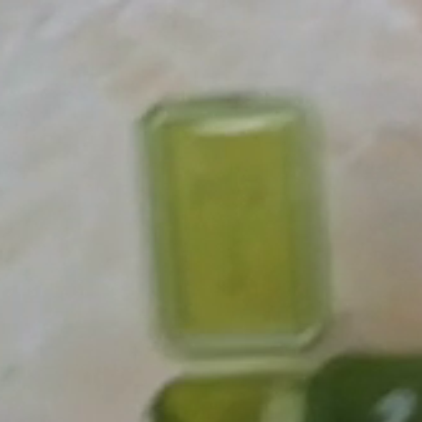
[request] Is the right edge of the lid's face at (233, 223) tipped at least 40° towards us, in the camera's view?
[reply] No
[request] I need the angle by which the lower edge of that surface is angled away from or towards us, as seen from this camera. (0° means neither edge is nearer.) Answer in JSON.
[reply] {"direction": "away", "degrees": 5}
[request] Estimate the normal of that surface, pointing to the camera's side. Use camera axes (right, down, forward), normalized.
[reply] [-0.36, 0.08, -0.93]
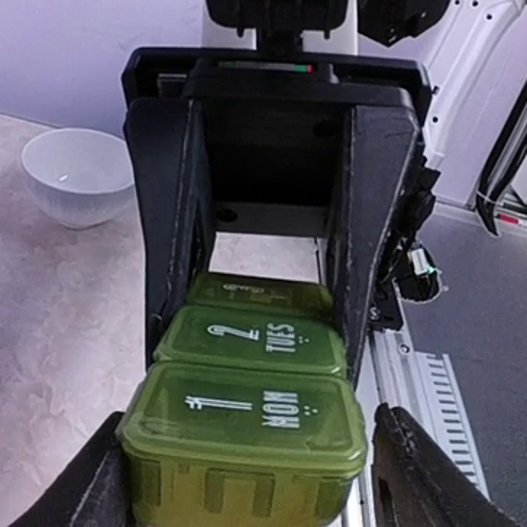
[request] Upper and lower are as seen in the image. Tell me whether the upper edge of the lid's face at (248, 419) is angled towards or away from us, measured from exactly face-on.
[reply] Away
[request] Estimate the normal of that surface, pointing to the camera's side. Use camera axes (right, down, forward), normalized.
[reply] [0.06, -0.92, -0.38]
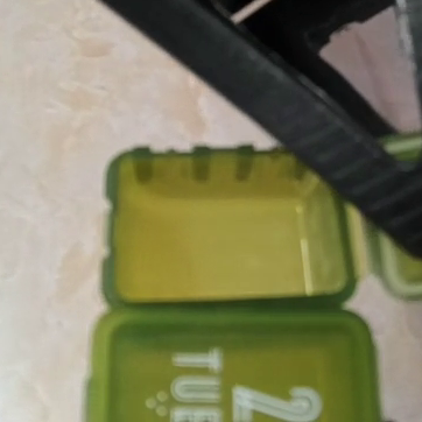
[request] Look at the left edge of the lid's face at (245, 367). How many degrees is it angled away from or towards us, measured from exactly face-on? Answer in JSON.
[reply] {"direction": "towards", "degrees": 10}
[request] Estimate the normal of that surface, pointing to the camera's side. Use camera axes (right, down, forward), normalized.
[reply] [0.12, -0.32, -0.94]
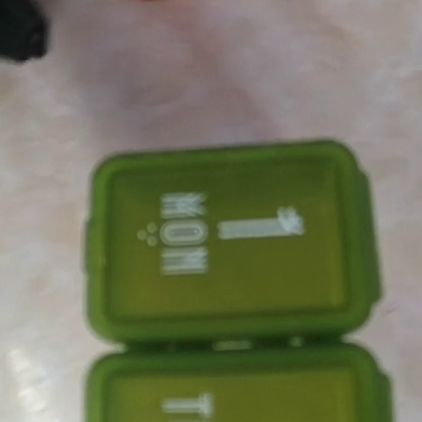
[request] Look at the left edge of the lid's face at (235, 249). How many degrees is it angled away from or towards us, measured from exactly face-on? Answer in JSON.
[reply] {"direction": "away", "degrees": 4}
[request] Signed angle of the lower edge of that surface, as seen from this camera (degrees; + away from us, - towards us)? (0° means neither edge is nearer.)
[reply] -17
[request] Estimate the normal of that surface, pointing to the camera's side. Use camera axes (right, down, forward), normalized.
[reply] [-0.11, -0.35, -0.93]
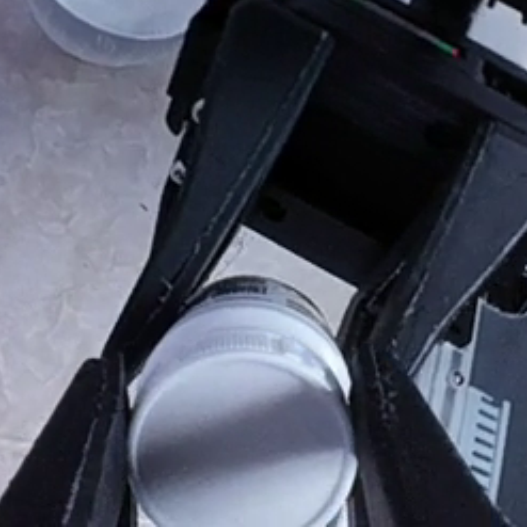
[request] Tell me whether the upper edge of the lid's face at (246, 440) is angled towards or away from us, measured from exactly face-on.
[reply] Towards
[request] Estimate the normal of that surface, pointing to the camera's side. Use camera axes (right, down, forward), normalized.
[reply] [0.06, 0.12, -0.99]
